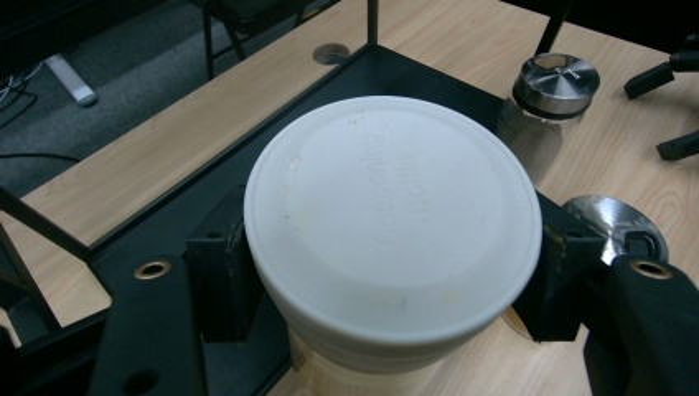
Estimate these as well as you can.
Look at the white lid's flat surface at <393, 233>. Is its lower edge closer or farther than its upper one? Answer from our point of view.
Closer.
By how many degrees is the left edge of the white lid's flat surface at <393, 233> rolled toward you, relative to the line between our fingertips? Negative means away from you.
2
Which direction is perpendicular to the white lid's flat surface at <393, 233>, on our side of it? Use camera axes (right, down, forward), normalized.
(0.03, -0.55, -0.83)
